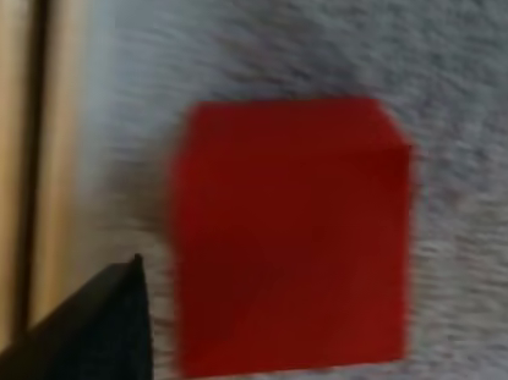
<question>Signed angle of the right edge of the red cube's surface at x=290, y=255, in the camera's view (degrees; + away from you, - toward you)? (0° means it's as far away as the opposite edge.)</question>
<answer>4</answer>
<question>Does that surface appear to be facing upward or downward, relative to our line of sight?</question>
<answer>downward</answer>
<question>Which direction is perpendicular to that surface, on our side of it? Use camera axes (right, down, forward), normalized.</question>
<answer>(0.01, 0.31, -0.95)</answer>
